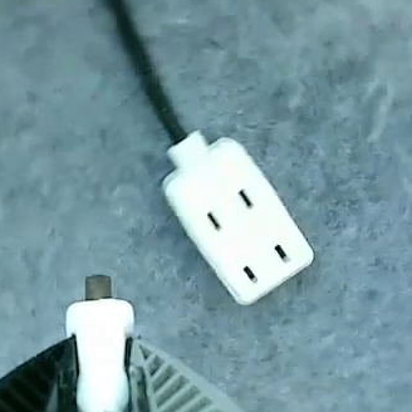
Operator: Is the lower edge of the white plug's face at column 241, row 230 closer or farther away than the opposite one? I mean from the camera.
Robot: farther away
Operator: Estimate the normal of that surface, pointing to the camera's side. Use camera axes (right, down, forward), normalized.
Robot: (0.11, 0.16, -0.98)
